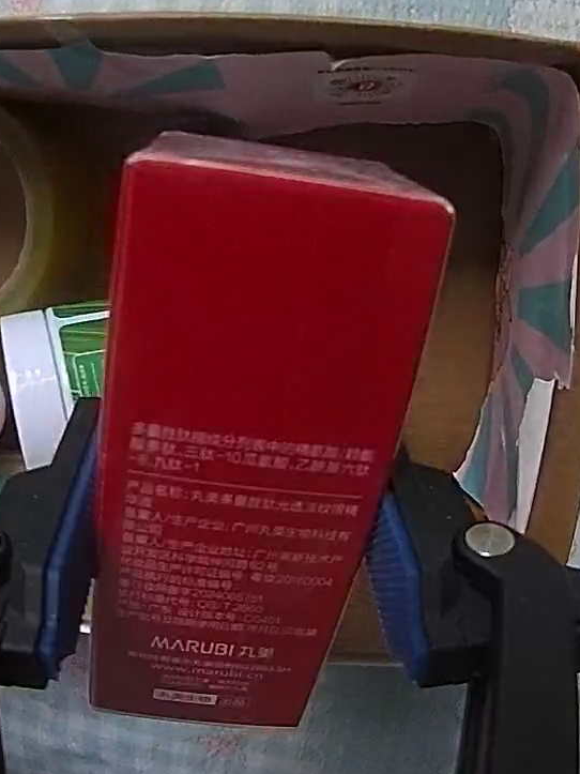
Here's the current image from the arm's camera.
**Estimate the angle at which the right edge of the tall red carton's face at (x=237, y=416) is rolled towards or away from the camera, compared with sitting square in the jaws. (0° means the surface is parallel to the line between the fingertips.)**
3° towards.

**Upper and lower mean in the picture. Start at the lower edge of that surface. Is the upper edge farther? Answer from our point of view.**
No.

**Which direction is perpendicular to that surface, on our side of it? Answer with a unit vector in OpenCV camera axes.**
[0.04, 0.41, -0.91]

